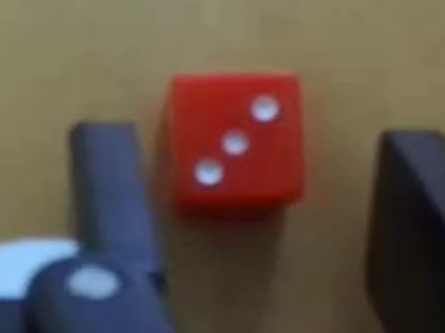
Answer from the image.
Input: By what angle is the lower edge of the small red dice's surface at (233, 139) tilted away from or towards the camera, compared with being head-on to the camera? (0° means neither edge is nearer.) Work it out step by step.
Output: Normal (right, down, forward): [0.12, -0.07, -0.99]
Result: 5 deg towards the camera
